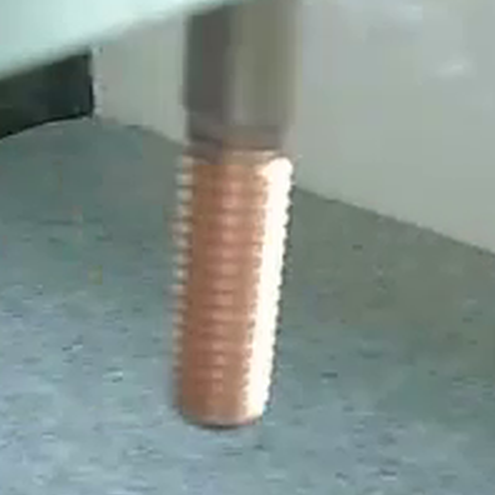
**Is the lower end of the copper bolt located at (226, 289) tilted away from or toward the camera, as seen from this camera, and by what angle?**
away from the camera by 17 degrees

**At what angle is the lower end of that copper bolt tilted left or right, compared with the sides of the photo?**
left by 4 degrees

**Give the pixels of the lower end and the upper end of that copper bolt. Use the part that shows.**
(216, 427) and (236, 146)

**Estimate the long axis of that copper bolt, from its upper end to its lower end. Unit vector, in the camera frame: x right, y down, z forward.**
[-0.09, 0.96, 0.26]

